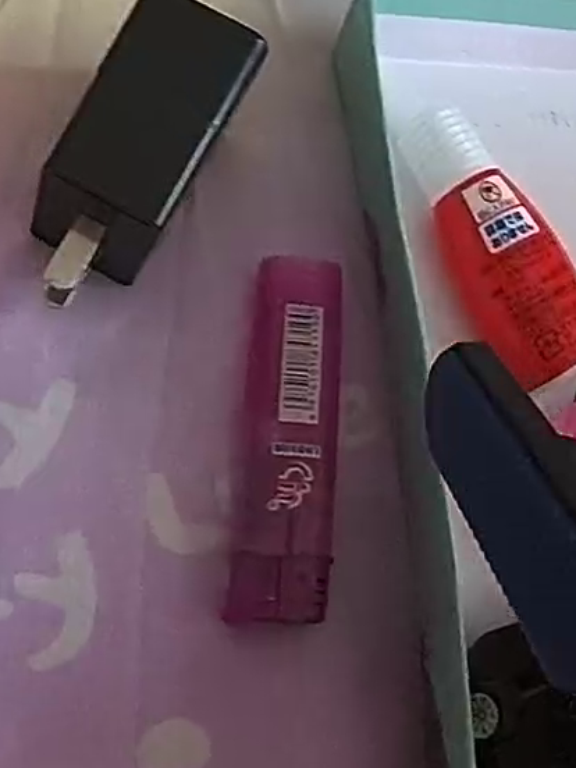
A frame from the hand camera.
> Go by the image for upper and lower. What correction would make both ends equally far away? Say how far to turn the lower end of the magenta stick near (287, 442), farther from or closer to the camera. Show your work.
Ends: lower (274, 626); upper (293, 256)
Axis, upper to lower (right, down, forward): x=-0.03, y=0.96, z=-0.28
Result: Turn it farther from the camera by 13 deg
